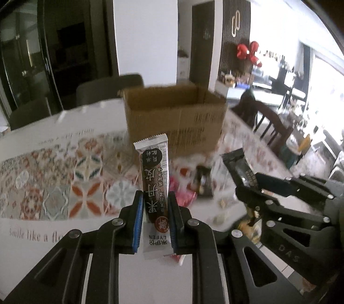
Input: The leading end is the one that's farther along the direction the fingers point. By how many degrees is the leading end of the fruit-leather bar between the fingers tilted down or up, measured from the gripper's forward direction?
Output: Up by 59 degrees.
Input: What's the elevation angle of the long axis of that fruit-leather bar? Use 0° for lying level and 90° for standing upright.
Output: 28 degrees.
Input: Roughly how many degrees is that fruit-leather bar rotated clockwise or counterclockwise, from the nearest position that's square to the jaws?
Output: Counterclockwise by 4 degrees.
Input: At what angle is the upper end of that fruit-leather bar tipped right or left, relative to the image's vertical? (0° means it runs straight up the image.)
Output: Left by 3 degrees.
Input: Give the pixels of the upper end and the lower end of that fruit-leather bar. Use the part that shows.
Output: column 152, row 134 and column 159, row 257
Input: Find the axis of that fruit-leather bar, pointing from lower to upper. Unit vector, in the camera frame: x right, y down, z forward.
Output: [-0.09, -0.95, 0.30]
